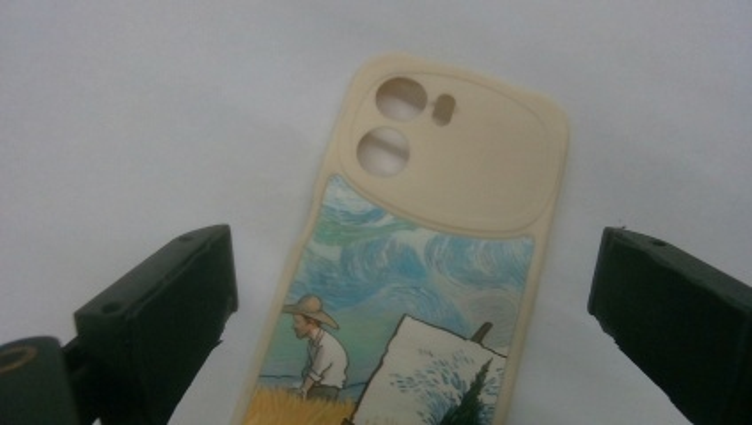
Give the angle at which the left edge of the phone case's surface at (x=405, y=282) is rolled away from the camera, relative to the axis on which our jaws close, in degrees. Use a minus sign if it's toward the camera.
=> -2
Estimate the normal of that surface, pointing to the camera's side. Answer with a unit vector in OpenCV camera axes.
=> [0.05, -0.21, -0.98]
